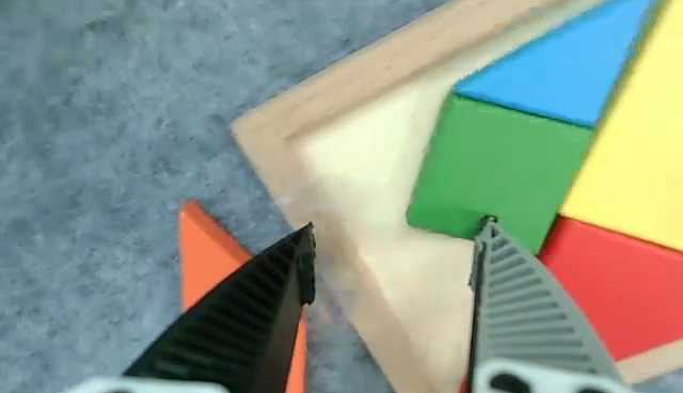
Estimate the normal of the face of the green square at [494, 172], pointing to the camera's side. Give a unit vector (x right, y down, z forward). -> [-0.06, 0.40, -0.92]
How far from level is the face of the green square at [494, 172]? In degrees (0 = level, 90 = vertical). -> 1 degree
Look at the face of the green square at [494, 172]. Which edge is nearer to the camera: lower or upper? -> Upper
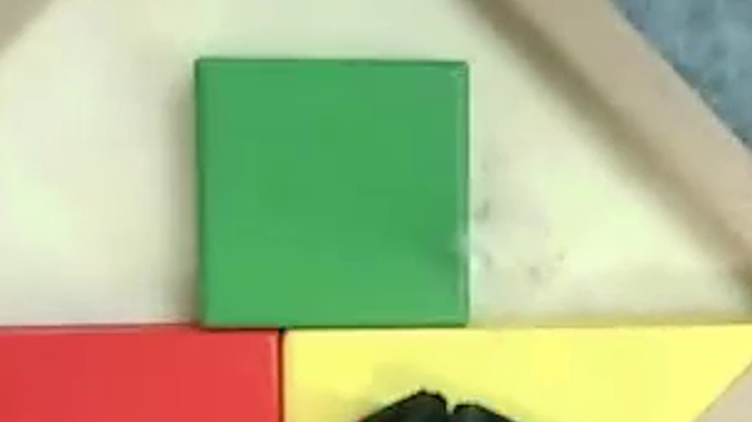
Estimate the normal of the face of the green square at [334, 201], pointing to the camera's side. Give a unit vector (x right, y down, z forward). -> [-0.03, 0.08, -1.00]
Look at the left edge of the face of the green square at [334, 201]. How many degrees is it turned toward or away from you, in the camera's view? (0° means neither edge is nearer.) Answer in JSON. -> {"direction": "away", "degrees": 4}
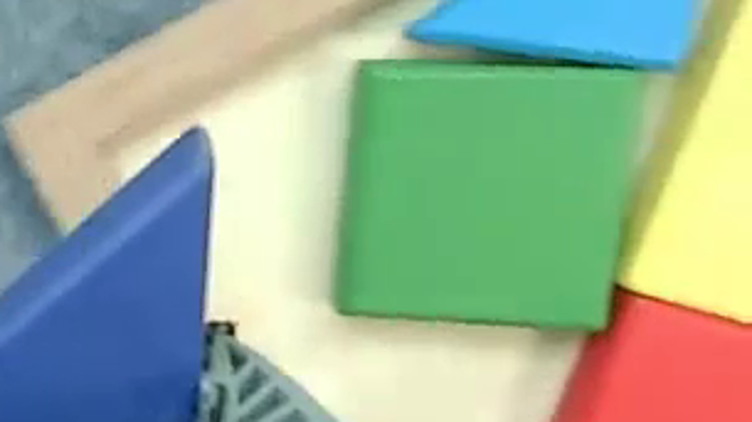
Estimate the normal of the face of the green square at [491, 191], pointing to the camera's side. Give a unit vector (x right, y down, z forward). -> [0.19, 0.19, -0.96]
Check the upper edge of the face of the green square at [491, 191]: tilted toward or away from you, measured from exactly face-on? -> Toward
